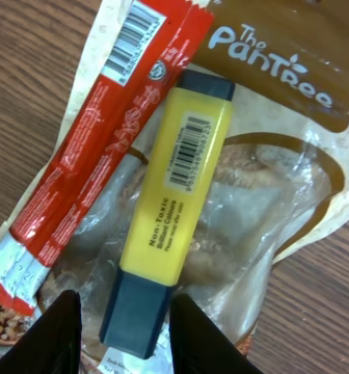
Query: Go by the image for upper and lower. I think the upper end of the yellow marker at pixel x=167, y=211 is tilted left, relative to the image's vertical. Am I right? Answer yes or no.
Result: No.
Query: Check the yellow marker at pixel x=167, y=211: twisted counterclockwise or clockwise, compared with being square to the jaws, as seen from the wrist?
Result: Clockwise.
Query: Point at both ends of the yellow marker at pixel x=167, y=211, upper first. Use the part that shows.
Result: x=208, y=75 and x=123, y=351
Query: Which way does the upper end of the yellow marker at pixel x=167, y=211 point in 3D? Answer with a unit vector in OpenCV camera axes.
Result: [0.29, -0.95, -0.05]
